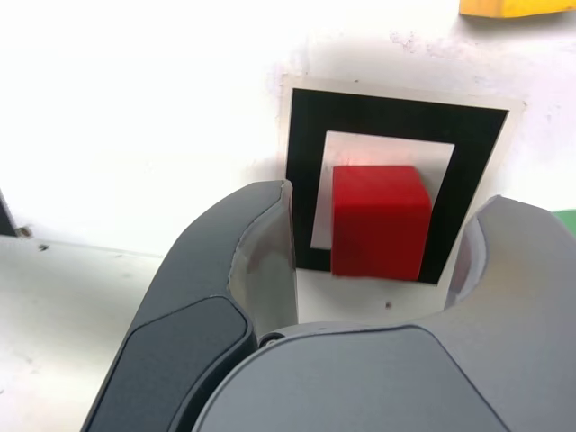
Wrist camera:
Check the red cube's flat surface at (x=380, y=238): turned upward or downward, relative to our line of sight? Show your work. Normal (right, down, forward): x=-0.10, y=0.54, z=-0.84
Result: Down
